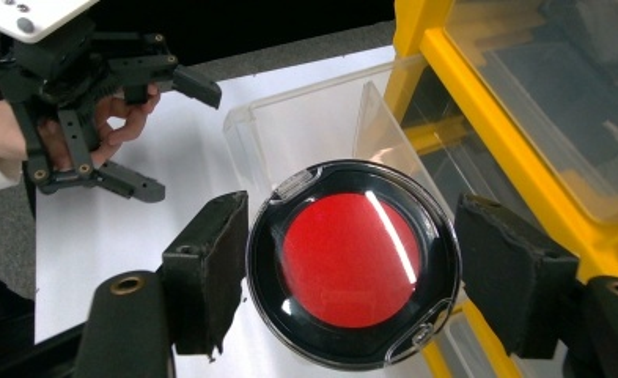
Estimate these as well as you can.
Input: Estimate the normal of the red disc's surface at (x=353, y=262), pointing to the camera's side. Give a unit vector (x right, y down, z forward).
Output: [-0.04, -0.48, -0.88]
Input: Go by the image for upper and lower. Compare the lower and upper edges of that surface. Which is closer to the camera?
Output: the lower edge
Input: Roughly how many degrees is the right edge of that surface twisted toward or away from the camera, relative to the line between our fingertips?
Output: 2° toward the camera
